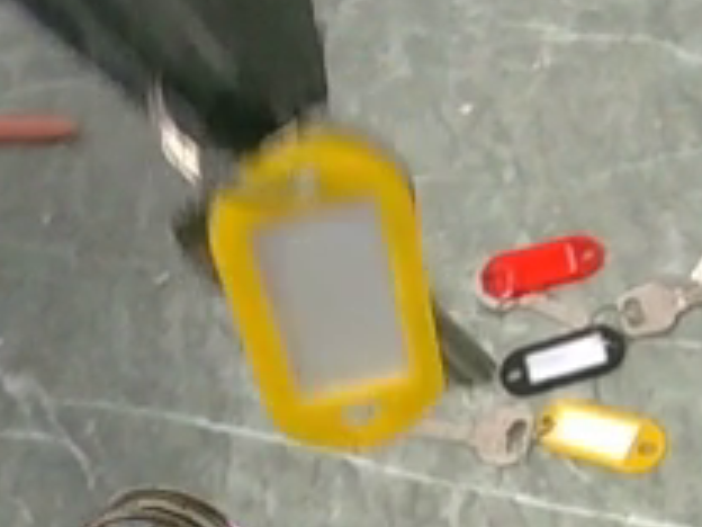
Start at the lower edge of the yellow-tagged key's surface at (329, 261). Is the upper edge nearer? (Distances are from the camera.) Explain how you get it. Normal (right, down, forward): [0.04, 0.43, -0.90]
Result: yes
